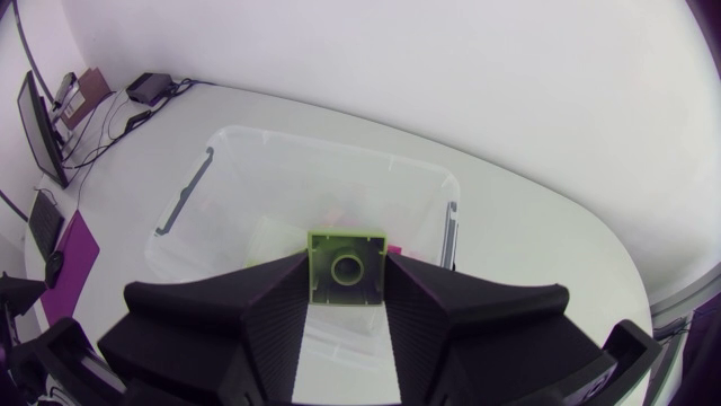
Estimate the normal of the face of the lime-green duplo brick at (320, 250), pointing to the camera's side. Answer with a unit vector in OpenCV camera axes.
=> (0.04, 0.07, -1.00)
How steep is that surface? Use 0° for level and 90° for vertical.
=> 35°.
